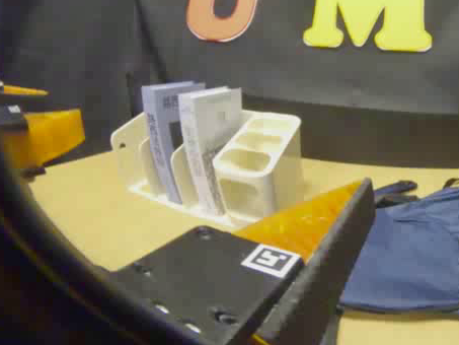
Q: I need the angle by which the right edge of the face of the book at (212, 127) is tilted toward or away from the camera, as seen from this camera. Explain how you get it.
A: Normal (right, down, forward): x=0.87, y=0.09, z=-0.49
Result: away by 58°
